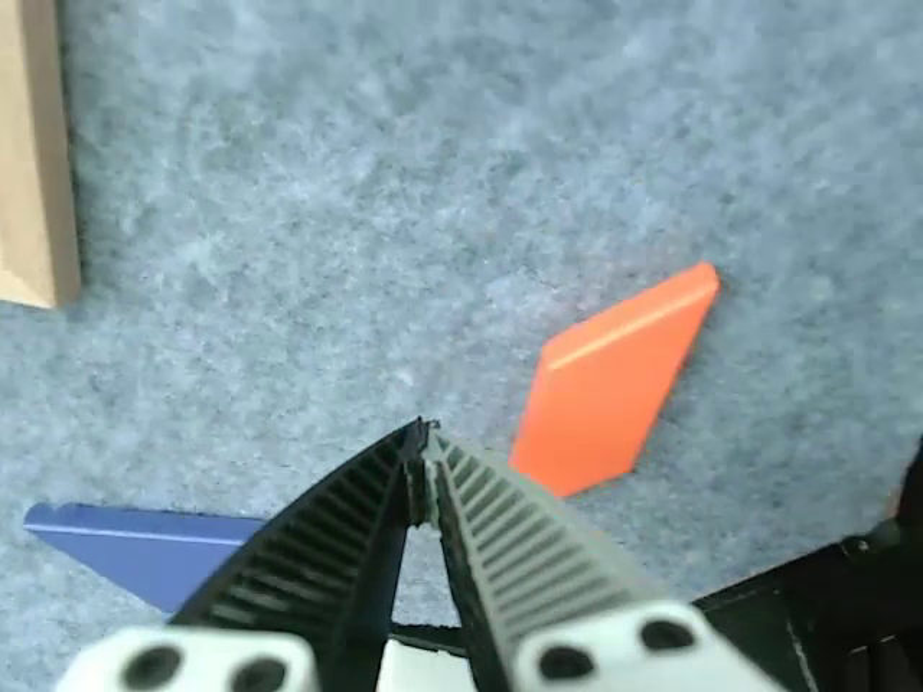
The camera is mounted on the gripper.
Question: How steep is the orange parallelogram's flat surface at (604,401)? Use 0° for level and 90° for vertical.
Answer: 2°

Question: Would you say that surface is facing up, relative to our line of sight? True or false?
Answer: false

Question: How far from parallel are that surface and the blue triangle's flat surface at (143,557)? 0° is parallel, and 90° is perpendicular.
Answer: 1°

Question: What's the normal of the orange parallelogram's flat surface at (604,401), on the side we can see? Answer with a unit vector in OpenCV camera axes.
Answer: [-0.09, 0.57, -0.82]

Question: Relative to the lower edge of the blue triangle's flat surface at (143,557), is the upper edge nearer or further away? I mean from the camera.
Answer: nearer

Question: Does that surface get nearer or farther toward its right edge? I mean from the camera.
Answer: nearer

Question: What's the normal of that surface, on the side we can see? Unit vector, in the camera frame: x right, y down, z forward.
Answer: [-0.09, 0.55, -0.83]

